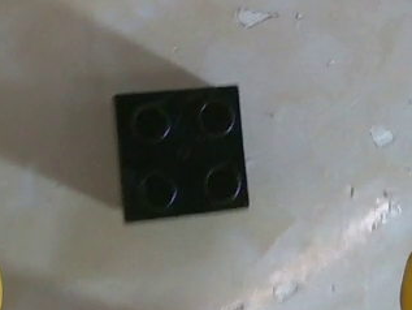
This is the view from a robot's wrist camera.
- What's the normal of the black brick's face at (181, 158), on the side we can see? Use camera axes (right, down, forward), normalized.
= [0.27, 0.02, -0.96]
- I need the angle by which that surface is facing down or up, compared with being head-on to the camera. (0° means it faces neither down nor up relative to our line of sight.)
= 2 degrees down
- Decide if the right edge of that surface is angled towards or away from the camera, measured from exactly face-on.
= away
